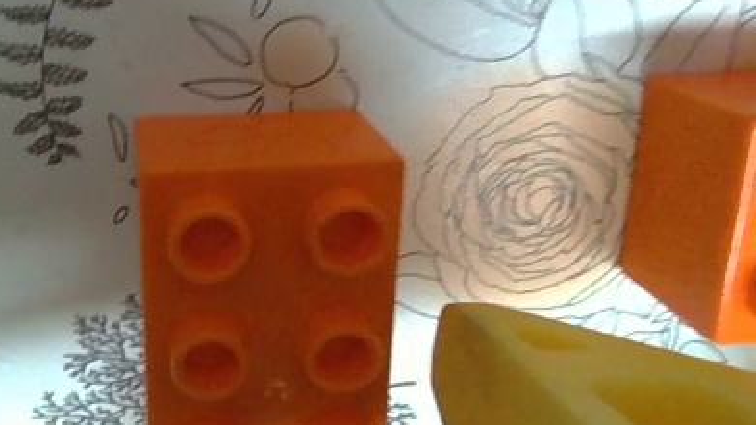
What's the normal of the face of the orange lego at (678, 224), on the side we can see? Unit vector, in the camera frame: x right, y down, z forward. (-0.94, 0.09, -0.33)
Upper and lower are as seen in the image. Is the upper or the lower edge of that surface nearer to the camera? upper
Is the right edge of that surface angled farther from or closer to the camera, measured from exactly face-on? closer
